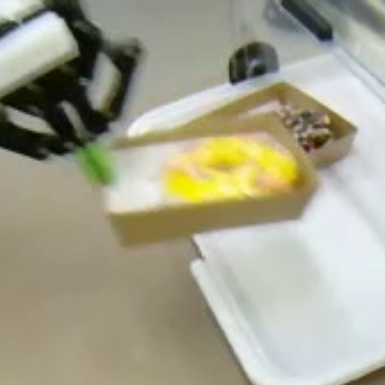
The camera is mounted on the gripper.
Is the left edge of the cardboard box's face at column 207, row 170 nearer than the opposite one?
No
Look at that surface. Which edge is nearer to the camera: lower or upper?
The lower edge
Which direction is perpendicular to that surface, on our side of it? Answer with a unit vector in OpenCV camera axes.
(-0.15, -0.83, -0.54)
